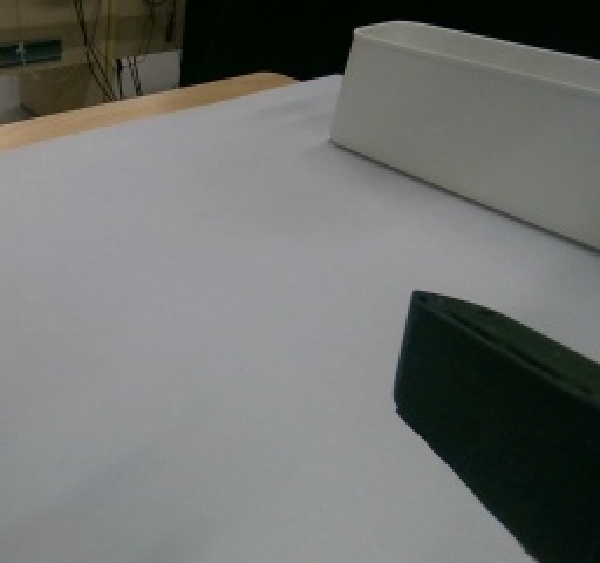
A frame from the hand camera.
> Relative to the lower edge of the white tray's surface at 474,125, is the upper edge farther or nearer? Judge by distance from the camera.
Nearer.
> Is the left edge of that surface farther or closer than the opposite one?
Farther.
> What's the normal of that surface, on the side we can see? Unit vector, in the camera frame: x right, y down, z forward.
[-0.58, 0.39, -0.72]
